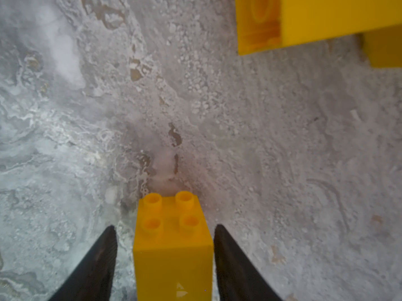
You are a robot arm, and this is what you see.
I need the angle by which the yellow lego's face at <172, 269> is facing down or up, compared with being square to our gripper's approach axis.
up by 13°
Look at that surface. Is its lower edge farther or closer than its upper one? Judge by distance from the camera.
farther
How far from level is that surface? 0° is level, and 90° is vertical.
1°
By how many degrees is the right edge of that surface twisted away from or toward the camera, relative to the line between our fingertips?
away from the camera by 1°
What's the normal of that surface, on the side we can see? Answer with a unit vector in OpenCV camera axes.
x=0.21, y=0.35, z=-0.91
